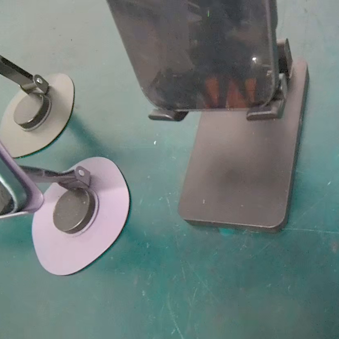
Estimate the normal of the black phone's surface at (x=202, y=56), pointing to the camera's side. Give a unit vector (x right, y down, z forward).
(-0.45, 0.54, -0.71)
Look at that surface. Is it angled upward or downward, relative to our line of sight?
Downward
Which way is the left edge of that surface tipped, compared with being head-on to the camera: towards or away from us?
Away from us
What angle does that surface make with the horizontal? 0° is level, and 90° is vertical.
62°
